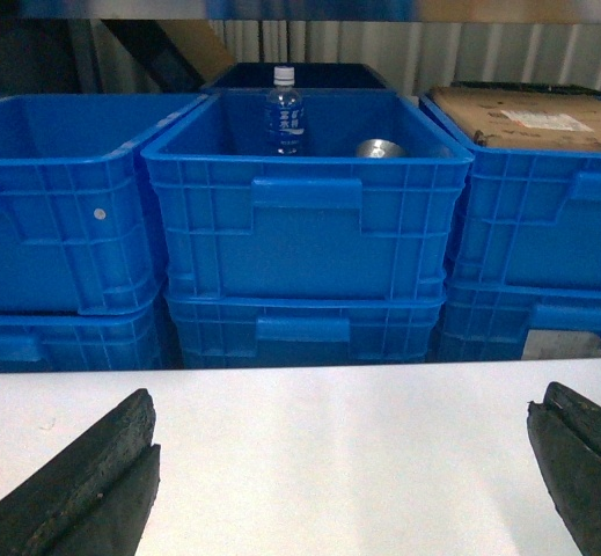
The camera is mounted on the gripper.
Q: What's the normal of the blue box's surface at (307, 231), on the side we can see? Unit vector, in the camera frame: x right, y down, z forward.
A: (-0.01, 0.54, -0.84)
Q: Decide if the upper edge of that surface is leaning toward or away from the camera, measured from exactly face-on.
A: Toward the camera.
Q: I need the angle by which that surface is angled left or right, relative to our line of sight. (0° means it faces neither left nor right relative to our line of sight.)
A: 0 deg.
